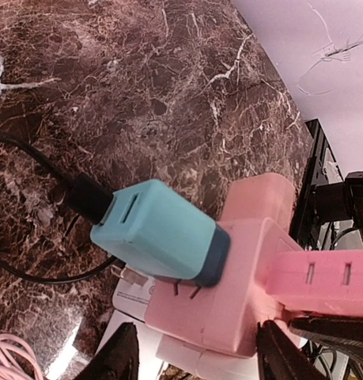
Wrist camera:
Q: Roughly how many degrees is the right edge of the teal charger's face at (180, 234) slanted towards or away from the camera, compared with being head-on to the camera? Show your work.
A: Normal (right, down, forward): [0.57, -0.13, -0.81]
Result: 34 deg away from the camera.
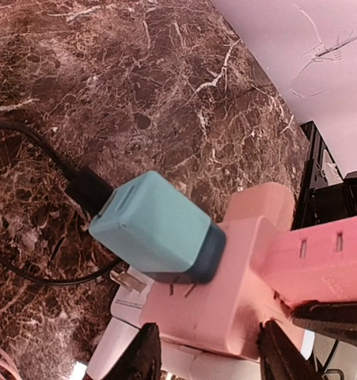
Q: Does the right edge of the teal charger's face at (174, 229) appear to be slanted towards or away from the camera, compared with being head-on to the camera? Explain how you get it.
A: Normal (right, down, forward): [0.56, -0.25, -0.79]
Result: Away from the camera.
